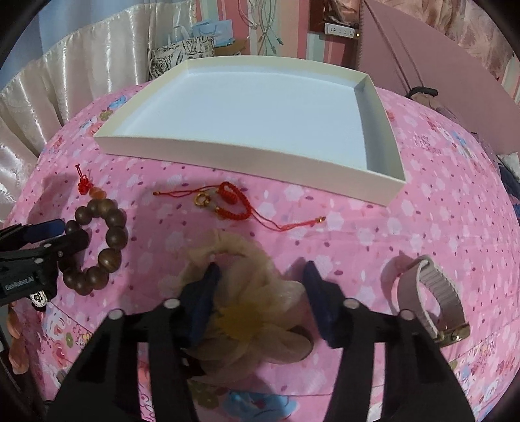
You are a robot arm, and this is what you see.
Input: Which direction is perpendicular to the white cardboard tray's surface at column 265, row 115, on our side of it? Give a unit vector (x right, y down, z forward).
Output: [-0.04, -0.50, -0.87]
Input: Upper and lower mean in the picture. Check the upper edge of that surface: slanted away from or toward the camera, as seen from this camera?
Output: Away from the camera
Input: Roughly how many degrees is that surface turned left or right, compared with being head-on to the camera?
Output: 2 degrees left
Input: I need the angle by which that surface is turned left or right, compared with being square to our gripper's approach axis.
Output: 3 degrees left
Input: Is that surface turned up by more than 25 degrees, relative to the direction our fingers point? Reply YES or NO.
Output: YES
